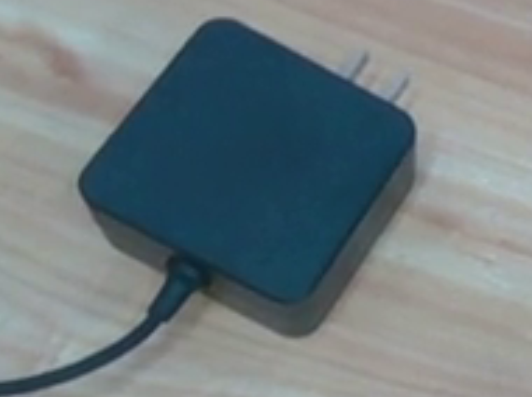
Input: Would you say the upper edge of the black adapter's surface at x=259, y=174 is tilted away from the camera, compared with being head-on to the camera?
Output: Yep
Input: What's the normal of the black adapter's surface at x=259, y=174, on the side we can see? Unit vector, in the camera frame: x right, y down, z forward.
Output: [-0.09, -0.40, -0.91]
